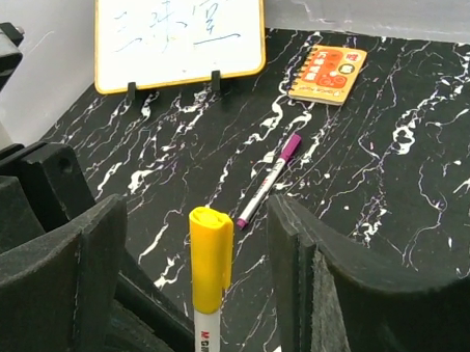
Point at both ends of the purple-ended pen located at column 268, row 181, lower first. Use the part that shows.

column 239, row 227 and column 298, row 135

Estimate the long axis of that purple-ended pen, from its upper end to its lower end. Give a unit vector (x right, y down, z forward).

[-0.53, 0.76, -0.38]

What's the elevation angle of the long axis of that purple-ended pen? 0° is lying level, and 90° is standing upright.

0°

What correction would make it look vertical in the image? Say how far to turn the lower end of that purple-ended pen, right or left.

turn it 33° right

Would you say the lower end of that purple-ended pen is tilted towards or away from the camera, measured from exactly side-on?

towards the camera

